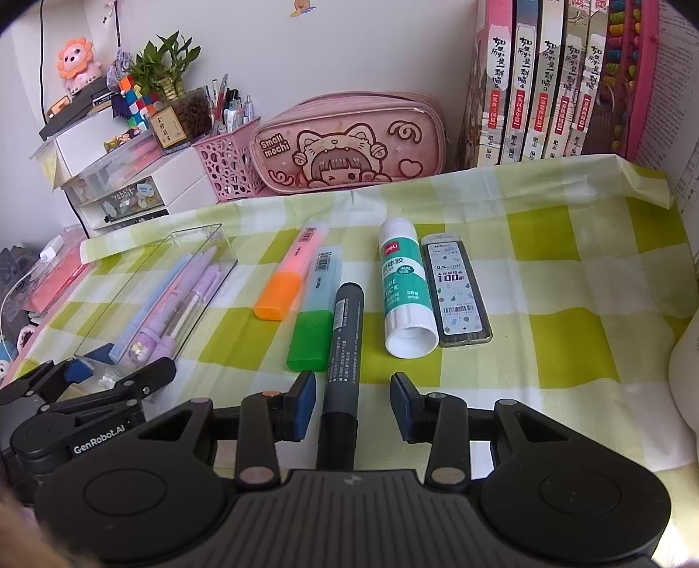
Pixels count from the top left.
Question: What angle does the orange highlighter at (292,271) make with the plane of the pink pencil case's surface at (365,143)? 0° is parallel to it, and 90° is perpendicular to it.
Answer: 86°.

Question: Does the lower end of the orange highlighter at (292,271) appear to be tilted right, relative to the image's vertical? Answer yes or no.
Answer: No.

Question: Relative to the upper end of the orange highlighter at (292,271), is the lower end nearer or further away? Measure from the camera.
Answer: Nearer.

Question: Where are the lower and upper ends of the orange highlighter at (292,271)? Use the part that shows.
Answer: (266,322) and (319,220)

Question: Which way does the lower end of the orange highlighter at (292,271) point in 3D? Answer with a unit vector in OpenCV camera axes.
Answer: (-0.22, 0.67, -0.71)

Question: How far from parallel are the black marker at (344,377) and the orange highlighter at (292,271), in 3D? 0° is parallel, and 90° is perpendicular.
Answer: 16°.

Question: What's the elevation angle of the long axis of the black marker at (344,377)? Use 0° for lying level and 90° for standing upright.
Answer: 9°.

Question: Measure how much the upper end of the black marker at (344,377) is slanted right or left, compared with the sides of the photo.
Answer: Right by 3°.

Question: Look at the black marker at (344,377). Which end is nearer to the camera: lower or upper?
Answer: Lower.

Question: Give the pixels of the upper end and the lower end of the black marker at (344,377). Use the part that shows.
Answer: (349,282) and (338,471)

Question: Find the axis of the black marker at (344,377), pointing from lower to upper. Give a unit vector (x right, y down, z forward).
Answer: (0.03, -0.53, 0.85)

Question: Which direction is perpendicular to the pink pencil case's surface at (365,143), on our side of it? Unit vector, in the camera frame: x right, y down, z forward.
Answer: (-0.18, 0.63, -0.76)

